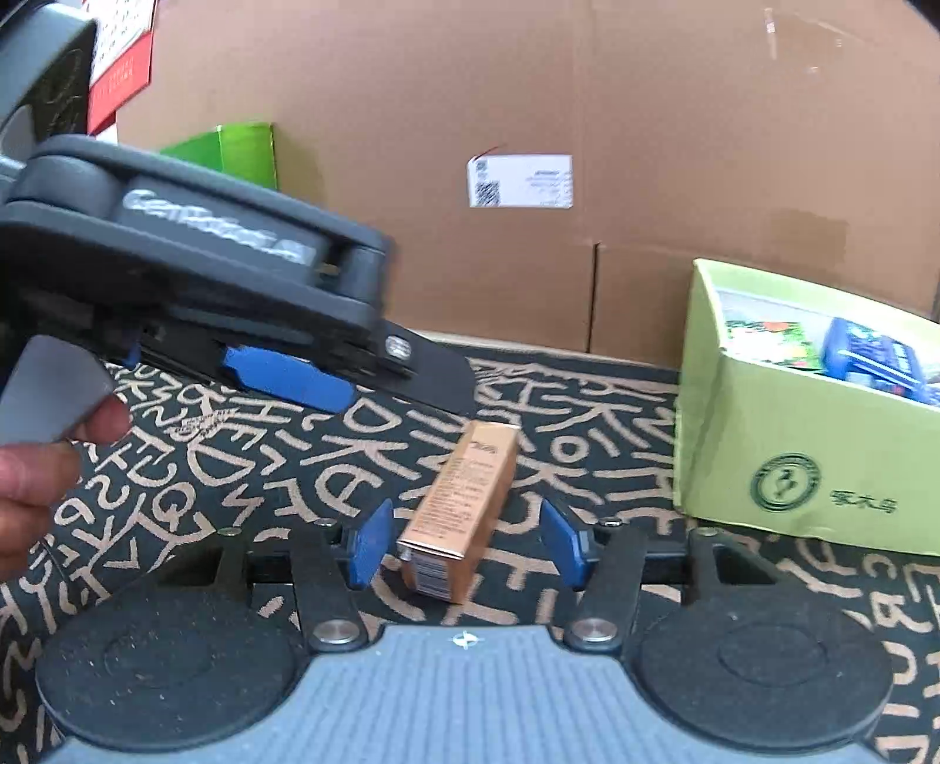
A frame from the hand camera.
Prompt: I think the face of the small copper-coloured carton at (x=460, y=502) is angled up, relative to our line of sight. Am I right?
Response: yes

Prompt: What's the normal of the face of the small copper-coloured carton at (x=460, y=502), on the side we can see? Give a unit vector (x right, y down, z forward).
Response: x=0.02, y=-0.85, z=-0.53

